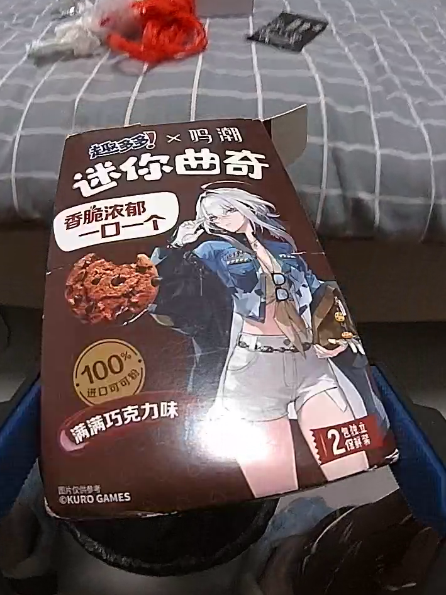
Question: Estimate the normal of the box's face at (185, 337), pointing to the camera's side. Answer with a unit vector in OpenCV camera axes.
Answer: [0.03, -0.53, -0.85]

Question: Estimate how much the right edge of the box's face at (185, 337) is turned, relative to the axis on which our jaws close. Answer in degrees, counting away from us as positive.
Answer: 0

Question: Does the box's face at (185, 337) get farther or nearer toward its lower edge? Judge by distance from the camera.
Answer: nearer

